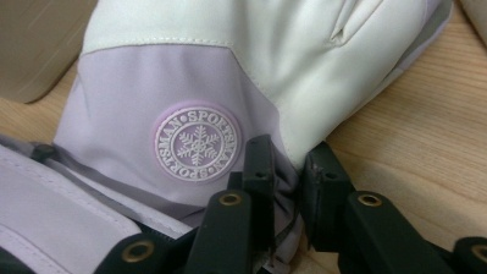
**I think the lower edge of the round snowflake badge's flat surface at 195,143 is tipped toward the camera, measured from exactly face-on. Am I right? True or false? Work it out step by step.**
Normal (right, down, forward): [0.09, 0.34, -0.94]
Result: False

